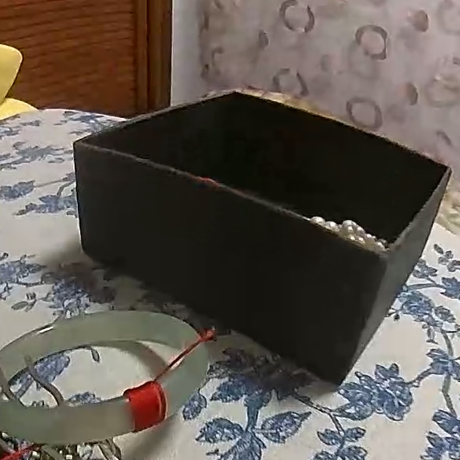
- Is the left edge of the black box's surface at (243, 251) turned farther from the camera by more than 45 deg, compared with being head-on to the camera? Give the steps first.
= Normal (right, down, forward): x=-0.53, y=0.38, z=-0.76
Result: No.
